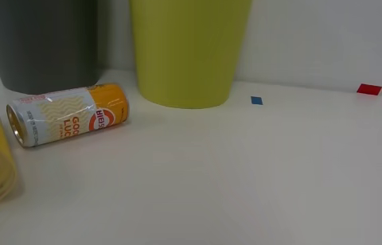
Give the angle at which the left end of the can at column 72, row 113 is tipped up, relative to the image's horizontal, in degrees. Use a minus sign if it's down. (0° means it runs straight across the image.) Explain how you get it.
Ends: left column 11, row 126; right column 127, row 100
Result: -13
